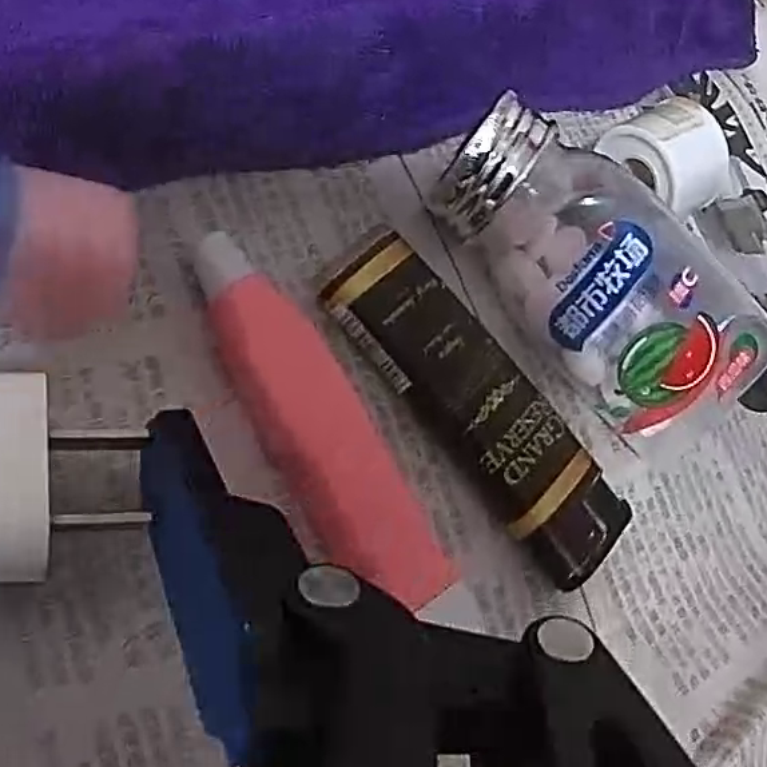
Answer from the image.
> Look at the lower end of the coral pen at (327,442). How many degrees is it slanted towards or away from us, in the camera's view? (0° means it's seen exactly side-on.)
towards by 6°
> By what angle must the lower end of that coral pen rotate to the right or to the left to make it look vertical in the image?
turn it left by 31°
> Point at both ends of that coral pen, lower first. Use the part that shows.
(446,646) and (198,241)
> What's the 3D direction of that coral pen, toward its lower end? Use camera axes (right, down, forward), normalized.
[0.56, 0.82, -0.11]
